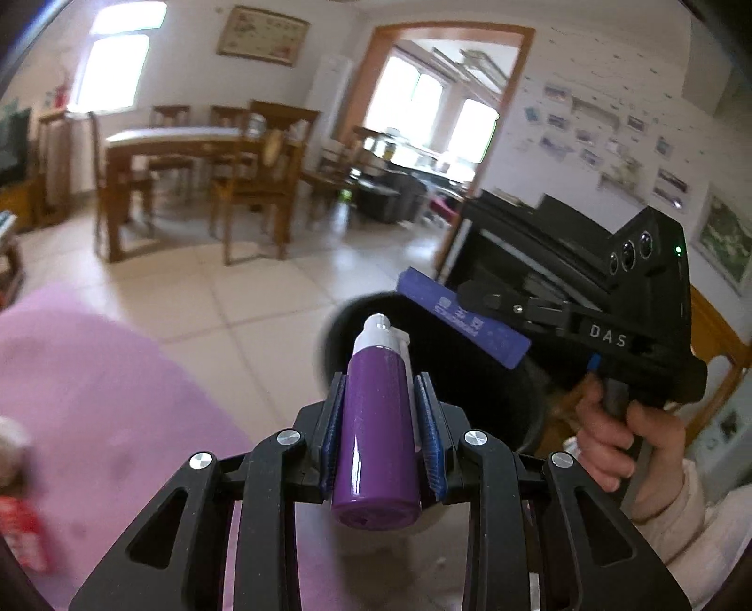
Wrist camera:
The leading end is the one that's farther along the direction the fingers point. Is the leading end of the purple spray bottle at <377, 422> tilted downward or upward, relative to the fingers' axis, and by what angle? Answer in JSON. {"direction": "up", "degrees": 16}
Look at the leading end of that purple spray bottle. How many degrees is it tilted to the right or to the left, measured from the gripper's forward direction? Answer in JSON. {"direction": "right", "degrees": 2}
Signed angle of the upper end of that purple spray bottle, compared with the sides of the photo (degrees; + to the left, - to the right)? -2
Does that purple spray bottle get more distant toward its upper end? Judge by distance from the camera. Yes.
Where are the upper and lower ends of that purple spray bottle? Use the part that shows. <380, 313> and <373, 530>
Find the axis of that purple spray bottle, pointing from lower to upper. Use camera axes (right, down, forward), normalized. x=0.03, y=-0.50, z=0.87
